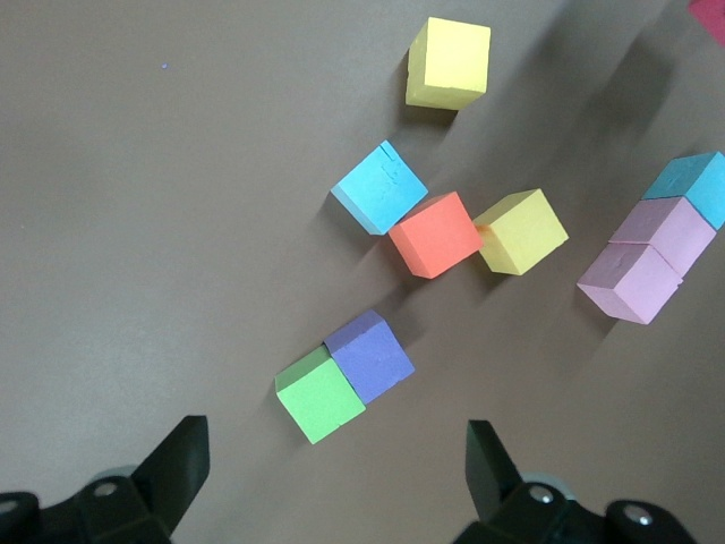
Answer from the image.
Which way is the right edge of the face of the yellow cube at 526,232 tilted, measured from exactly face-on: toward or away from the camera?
away from the camera
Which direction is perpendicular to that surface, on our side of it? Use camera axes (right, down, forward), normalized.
x=0.19, y=0.07, z=-0.98
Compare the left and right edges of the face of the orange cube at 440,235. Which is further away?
the right edge
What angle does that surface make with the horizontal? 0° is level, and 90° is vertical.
1 degree
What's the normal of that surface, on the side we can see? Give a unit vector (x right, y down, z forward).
x=0.19, y=0.06, z=-0.98
